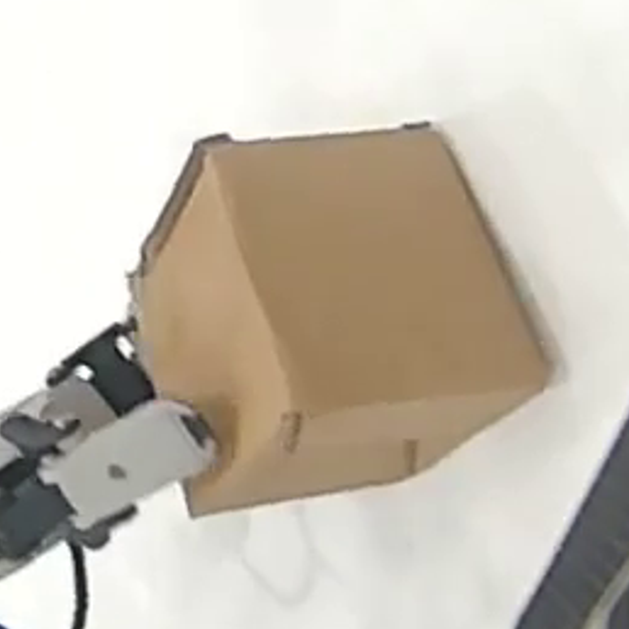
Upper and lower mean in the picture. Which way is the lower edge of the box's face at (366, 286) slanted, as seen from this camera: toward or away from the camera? toward
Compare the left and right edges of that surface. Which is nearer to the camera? left
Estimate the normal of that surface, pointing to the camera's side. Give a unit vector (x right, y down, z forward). (0.36, -0.39, -0.85)
